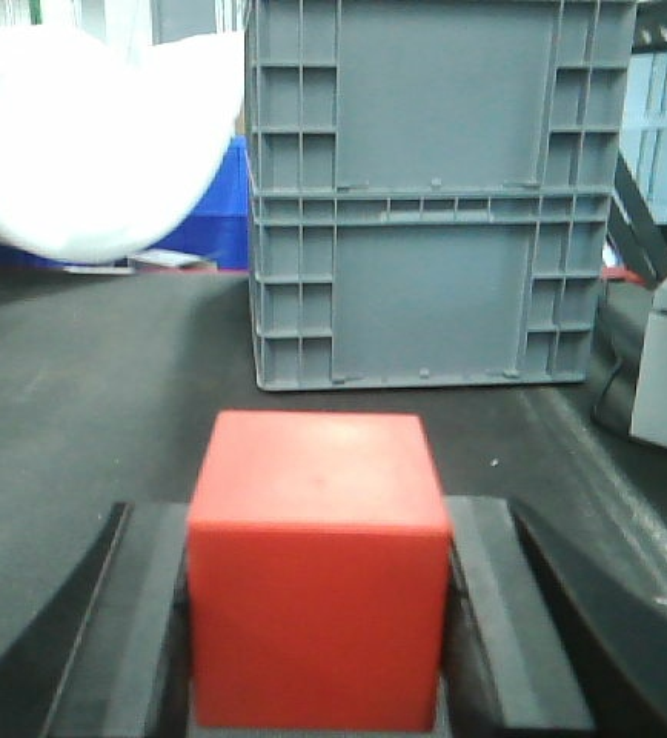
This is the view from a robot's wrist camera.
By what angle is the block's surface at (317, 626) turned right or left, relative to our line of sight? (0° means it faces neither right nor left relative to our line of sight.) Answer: 1° right
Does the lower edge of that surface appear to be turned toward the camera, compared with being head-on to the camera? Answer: nope
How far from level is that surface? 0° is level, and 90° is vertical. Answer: 85°
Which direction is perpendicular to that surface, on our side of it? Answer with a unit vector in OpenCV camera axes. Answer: x=0.03, y=0.43, z=-0.90
